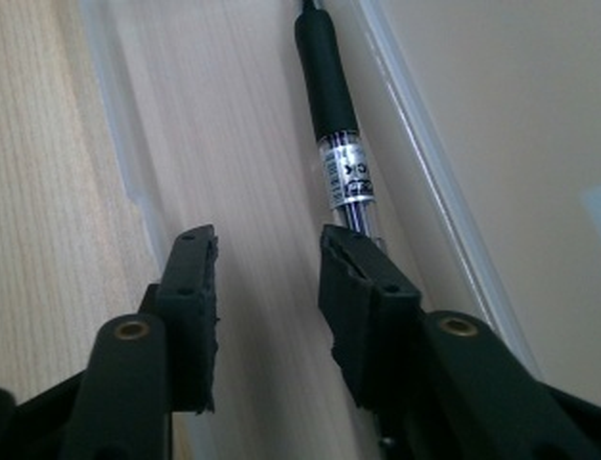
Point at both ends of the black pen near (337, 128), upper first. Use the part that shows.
(305, 1) and (366, 245)
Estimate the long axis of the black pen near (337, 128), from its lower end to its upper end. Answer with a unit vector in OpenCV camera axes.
x=-0.21, y=-0.97, z=0.15
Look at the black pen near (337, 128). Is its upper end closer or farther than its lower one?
farther
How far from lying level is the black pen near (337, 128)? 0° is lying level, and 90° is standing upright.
1°
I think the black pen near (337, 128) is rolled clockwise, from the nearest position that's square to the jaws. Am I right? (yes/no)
no
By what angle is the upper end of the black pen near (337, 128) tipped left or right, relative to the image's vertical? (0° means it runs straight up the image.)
14° left
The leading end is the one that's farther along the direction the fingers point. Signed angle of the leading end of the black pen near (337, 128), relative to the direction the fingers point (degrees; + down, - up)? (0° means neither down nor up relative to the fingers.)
-61
